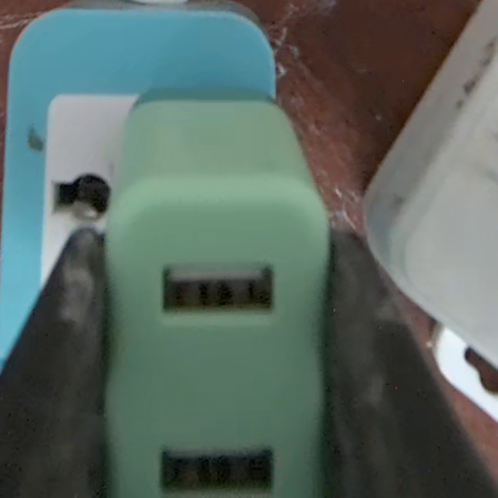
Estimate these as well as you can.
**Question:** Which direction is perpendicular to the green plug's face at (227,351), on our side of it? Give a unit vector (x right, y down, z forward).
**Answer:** (0.09, 0.35, -0.93)

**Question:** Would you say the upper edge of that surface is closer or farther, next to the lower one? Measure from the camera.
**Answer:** Closer

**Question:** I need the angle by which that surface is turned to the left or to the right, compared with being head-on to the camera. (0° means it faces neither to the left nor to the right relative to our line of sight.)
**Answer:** To the right by 4°

